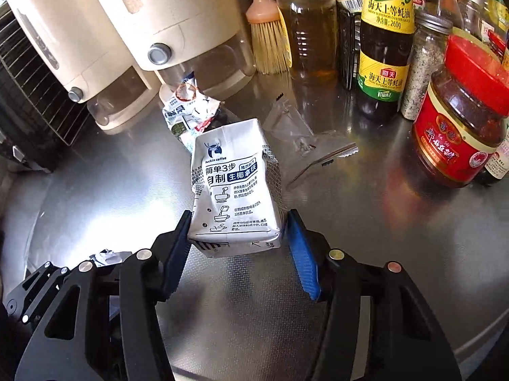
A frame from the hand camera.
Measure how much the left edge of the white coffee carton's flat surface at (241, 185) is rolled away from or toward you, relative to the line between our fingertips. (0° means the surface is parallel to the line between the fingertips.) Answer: Away by 22°.
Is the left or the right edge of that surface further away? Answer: Left.
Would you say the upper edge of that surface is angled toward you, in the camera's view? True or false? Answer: False.
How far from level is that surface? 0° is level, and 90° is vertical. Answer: 7°.
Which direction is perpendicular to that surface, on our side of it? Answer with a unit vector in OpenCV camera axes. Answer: [-0.31, -0.41, -0.86]
